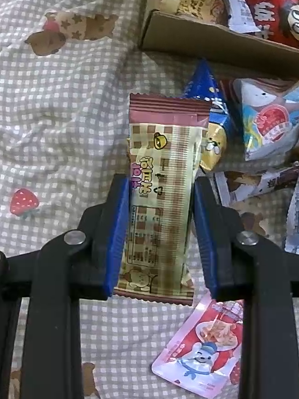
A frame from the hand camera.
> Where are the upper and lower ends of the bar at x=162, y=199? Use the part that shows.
x=169, y=96 and x=153, y=301
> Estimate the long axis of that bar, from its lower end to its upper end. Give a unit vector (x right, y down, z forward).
[0.08, -0.99, -0.14]
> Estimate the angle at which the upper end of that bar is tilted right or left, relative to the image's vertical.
right by 5 deg
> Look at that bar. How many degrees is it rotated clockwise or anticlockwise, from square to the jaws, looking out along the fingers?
clockwise by 5 deg
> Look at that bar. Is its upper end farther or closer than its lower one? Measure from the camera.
closer
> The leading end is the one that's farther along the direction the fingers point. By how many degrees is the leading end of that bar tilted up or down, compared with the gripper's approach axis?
up by 65 deg
